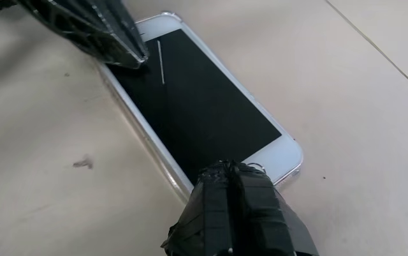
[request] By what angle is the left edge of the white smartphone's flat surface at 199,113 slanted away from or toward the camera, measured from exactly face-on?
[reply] Toward by 7 degrees.
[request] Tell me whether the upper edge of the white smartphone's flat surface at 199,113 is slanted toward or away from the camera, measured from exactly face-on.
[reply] Away.
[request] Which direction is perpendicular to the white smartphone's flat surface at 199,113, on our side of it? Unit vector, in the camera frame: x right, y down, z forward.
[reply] x=0.12, y=-0.49, z=-0.86
